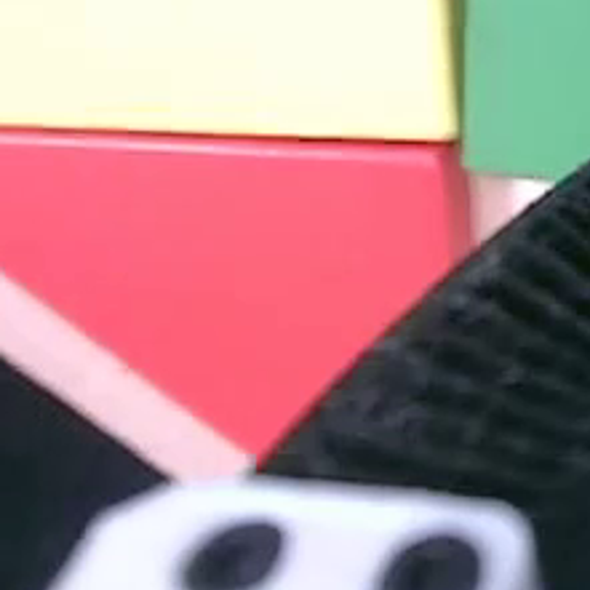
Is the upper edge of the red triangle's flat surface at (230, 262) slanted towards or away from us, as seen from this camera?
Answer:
towards
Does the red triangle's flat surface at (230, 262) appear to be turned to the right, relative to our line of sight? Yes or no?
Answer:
no
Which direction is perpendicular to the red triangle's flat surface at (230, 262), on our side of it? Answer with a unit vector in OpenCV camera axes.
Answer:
(-0.34, 0.58, -0.74)
